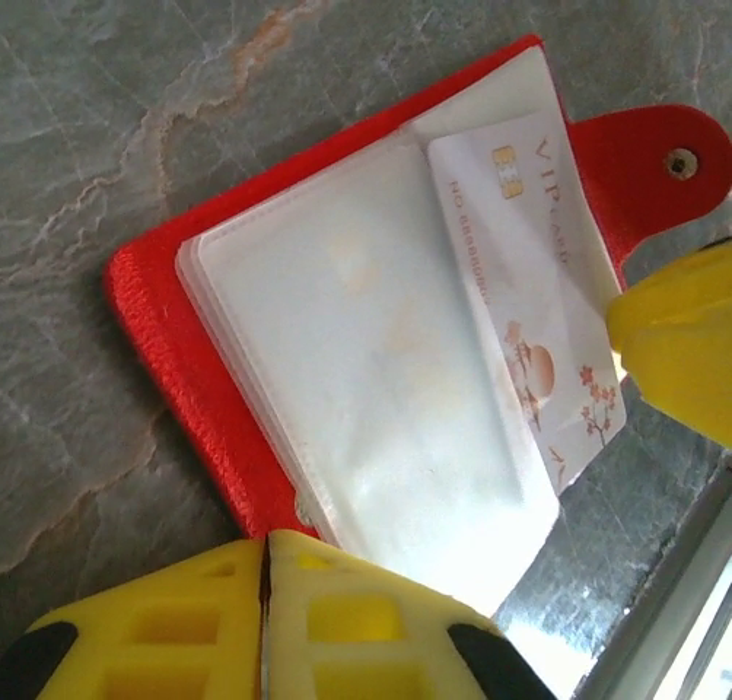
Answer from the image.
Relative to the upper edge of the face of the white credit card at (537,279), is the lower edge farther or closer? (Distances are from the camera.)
Closer
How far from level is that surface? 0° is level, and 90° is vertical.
1°
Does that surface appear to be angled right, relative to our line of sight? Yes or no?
Yes
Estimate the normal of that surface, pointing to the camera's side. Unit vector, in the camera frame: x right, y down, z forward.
(0.71, -0.10, -0.70)
